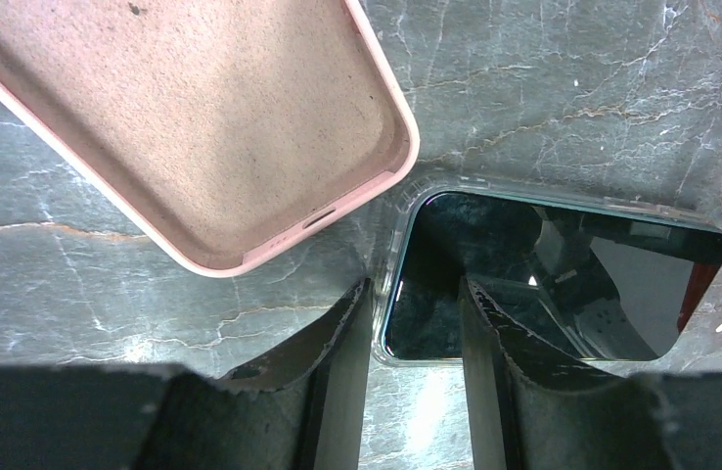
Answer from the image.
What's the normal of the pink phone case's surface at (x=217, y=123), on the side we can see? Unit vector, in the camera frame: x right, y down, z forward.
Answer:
(0.22, 0.47, -0.86)
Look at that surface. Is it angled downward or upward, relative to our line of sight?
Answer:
down
